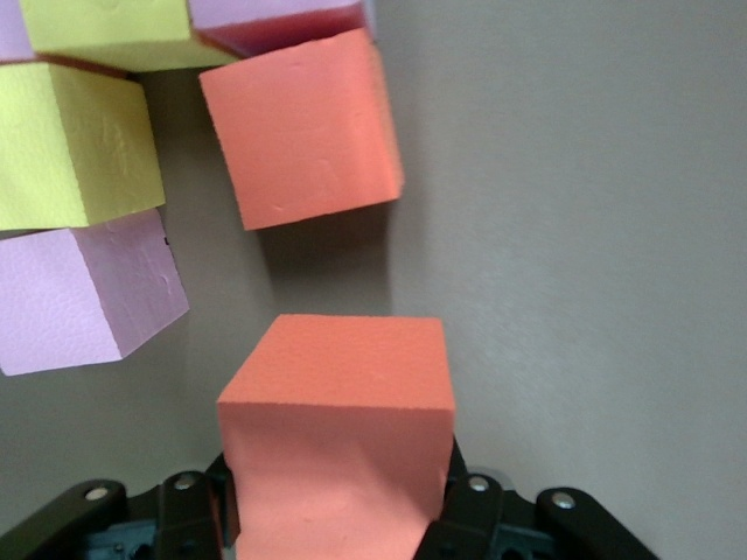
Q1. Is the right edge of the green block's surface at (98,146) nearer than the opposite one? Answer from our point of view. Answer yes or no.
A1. No

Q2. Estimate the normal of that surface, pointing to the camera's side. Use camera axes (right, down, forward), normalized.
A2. [0.99, -0.04, -0.12]

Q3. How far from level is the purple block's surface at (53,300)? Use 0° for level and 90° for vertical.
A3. 2°

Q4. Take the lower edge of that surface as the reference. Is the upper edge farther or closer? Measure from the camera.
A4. Closer

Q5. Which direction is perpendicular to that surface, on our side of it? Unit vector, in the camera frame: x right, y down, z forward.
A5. [-0.04, 0.30, -0.95]

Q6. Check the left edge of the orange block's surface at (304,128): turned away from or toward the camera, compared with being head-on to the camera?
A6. Away

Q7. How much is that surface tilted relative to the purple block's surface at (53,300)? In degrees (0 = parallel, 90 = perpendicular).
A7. 4°

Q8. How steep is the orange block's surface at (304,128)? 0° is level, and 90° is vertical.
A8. 2°

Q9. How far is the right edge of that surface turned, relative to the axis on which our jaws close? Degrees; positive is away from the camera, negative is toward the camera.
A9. -6

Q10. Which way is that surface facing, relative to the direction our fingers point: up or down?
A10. Down

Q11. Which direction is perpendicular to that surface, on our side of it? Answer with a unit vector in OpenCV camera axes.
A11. [-0.11, 0.31, -0.94]

